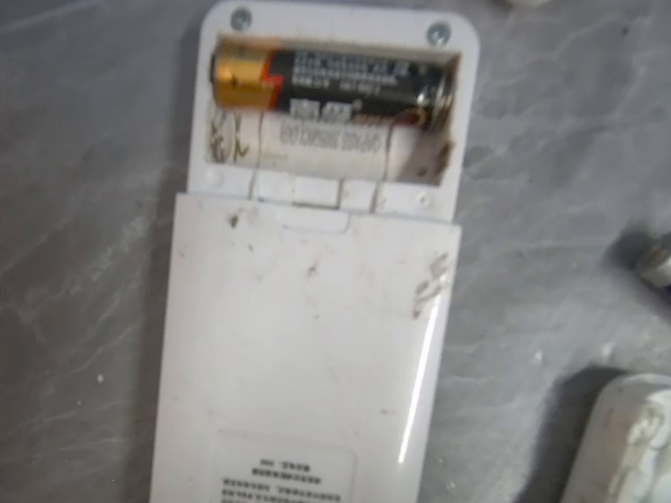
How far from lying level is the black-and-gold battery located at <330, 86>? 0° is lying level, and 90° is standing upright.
0 degrees.
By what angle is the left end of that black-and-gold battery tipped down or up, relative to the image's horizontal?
7 degrees up.
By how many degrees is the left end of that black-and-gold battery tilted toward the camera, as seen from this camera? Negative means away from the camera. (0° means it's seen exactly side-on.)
-3
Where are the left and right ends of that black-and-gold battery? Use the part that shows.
<211, 72> and <452, 100>
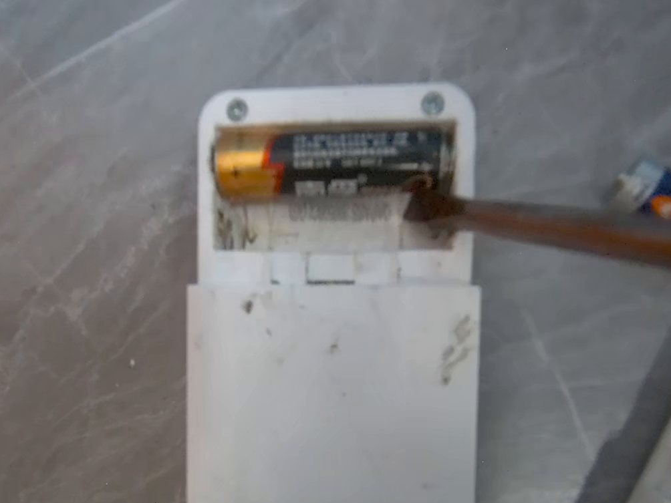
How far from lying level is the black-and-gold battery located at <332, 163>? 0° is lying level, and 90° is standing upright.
11 degrees.
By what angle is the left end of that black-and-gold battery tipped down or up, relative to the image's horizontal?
2 degrees down.
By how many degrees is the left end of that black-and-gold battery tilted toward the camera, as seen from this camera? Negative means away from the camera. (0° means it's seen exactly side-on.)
-3
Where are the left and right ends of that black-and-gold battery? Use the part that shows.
<212, 168> and <453, 157>
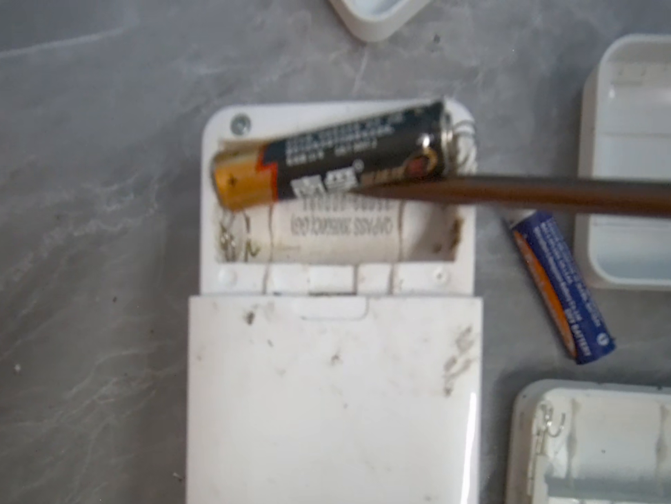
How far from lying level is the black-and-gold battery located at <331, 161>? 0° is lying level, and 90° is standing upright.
9 degrees.
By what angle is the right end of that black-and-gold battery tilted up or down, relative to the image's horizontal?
12 degrees up.
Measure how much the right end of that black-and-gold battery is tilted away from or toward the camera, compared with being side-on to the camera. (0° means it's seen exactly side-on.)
7 degrees toward.
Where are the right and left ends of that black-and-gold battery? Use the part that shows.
<453, 135> and <215, 187>
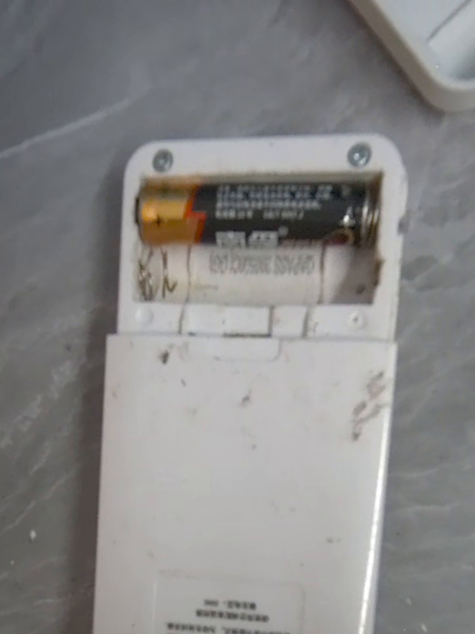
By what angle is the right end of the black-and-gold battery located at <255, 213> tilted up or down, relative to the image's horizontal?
0 degrees.
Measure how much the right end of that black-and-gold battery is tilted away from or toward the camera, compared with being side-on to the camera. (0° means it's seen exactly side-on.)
6 degrees toward.
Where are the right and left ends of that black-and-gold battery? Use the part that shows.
<379, 212> and <135, 214>
